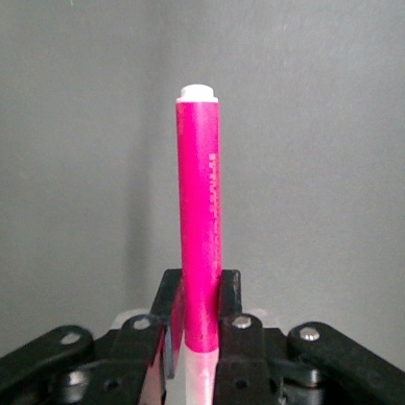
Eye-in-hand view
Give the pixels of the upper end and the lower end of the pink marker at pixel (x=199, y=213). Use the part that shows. (x=197, y=85) and (x=202, y=352)
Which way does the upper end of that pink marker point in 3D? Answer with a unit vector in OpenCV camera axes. x=-0.02, y=-0.98, z=-0.22
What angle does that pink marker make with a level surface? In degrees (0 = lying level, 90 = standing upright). 3 degrees.
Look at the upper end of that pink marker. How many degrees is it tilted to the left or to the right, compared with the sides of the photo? 1 degree to the left.
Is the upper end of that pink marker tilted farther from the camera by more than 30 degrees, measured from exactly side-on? No.
